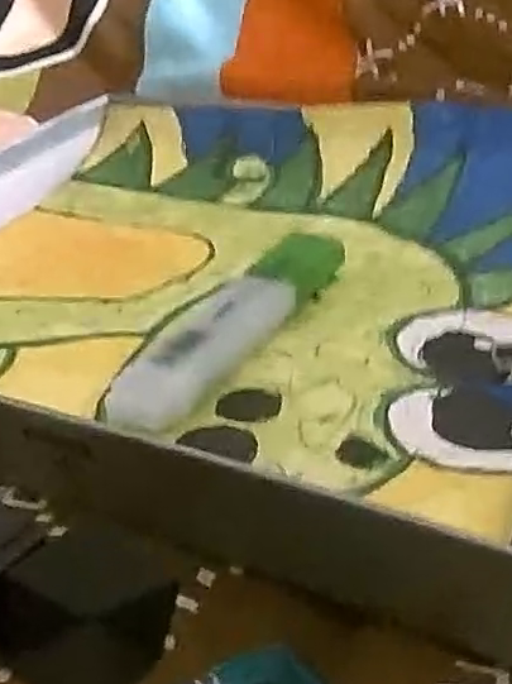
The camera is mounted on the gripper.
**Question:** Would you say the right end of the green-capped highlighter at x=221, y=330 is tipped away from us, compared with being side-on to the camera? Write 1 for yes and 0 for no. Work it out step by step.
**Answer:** Ends: right x=334, y=237; left x=109, y=426
Axis, left to right (right, down, forward): (0.52, -0.48, 0.71)
Result: 1

